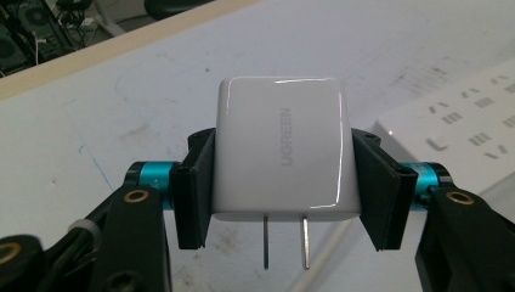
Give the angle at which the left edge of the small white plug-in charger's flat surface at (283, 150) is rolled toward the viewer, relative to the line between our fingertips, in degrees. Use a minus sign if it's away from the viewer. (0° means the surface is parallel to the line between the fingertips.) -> 0
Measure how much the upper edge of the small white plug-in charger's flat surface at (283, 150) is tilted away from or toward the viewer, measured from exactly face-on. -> 22° away from the viewer
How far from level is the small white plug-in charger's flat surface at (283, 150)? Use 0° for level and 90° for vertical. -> 15°
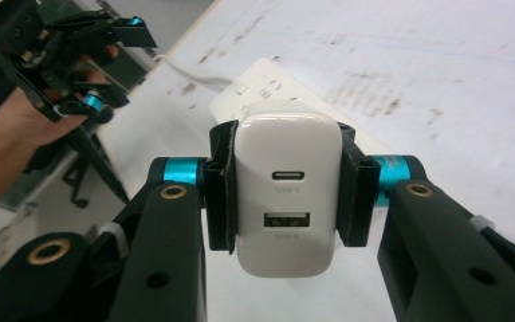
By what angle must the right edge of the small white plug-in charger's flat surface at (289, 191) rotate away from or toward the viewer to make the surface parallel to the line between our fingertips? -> turn it 2° away from the viewer
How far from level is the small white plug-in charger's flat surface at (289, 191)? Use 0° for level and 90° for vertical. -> 56°
